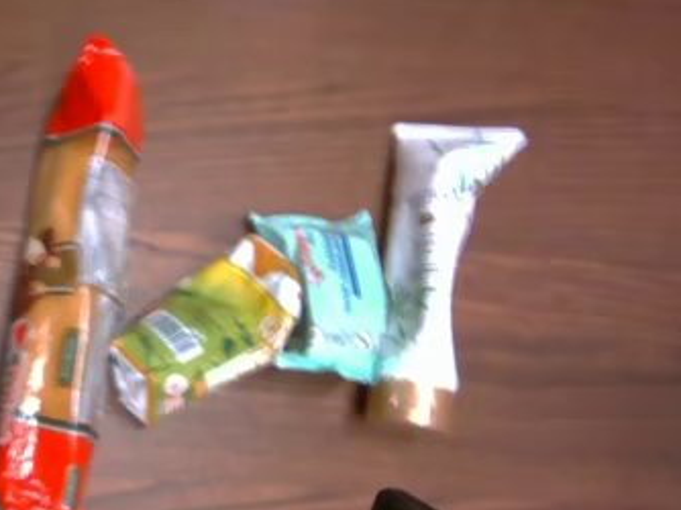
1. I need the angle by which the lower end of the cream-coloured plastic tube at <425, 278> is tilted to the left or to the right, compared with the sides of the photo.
7° left
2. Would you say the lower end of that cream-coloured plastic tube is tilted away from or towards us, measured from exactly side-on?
towards
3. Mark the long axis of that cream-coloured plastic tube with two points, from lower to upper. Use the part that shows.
<406, 426> and <443, 125>
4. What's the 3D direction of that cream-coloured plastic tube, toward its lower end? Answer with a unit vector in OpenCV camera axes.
(-0.12, 0.93, -0.35)
